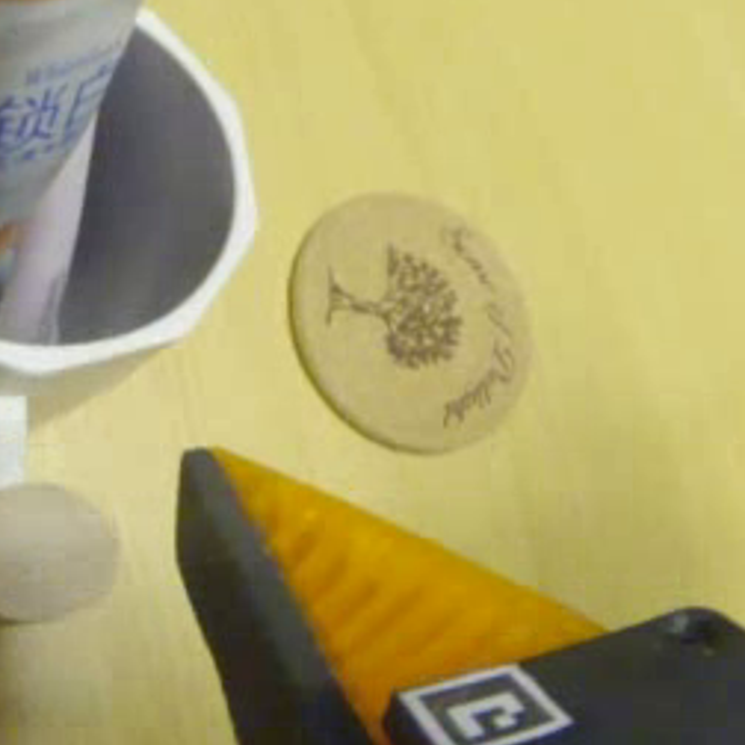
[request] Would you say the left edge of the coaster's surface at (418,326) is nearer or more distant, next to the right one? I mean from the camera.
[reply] nearer
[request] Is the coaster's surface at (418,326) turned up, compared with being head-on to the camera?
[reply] yes
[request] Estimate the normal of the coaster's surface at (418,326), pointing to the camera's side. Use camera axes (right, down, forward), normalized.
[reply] x=0.58, y=-0.26, z=-0.77
